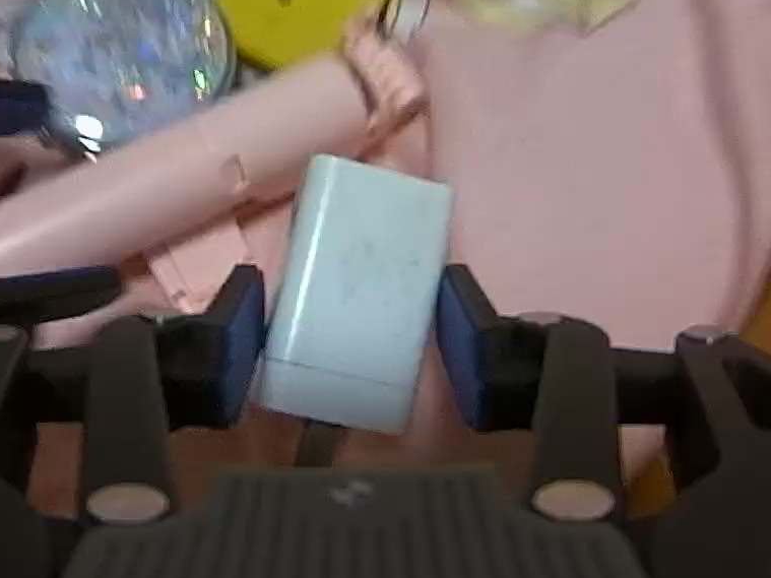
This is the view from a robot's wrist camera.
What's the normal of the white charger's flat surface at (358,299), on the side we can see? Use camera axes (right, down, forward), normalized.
[0.20, -0.30, -0.93]

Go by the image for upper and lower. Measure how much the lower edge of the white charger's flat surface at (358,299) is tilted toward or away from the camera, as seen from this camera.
17° toward.

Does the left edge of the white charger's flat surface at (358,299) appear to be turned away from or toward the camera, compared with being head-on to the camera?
Toward.

